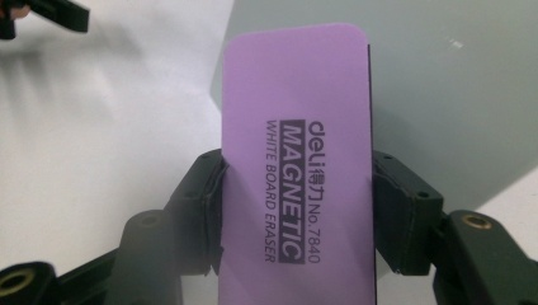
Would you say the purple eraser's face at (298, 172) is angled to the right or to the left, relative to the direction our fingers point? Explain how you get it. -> Normal (right, down, forward): x=-0.21, y=-0.15, z=-0.97
Fingers: x=-0.01, y=-0.31, z=0.95
Result: To the left
